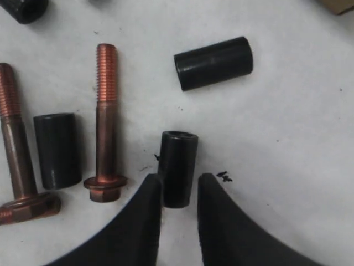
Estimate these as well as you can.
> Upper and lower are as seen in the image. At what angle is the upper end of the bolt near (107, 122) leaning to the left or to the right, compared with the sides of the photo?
To the right by 1 degree.
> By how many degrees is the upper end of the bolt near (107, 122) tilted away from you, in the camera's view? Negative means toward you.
-1
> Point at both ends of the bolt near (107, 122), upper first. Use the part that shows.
(108, 43) and (105, 202)
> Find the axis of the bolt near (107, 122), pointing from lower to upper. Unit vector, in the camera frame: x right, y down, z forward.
[0.02, -1.00, -0.04]
